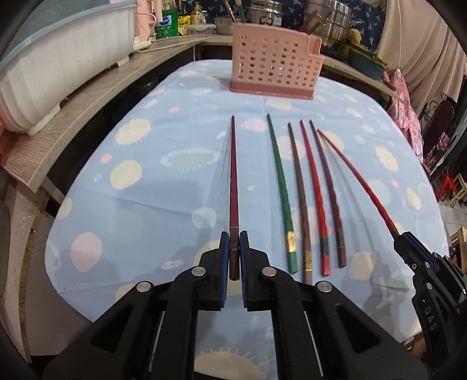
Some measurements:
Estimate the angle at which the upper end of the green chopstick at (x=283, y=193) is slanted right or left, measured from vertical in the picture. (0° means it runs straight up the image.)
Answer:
Left by 9 deg
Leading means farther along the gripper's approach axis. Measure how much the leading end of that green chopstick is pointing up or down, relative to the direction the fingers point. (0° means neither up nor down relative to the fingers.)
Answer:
Up by 40 deg
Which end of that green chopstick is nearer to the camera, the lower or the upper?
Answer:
The lower end
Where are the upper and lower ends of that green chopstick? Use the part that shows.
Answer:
(x=267, y=113) and (x=293, y=273)
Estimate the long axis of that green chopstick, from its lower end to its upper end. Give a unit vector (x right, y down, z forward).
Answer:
x=0.02, y=-0.82, z=0.57
